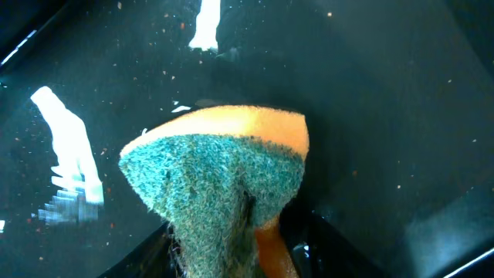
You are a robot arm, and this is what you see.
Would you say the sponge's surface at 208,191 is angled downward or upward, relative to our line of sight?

down

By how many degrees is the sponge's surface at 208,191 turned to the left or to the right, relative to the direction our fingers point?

left by 2°

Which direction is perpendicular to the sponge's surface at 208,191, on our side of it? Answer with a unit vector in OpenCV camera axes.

(-0.03, 0.17, -0.99)

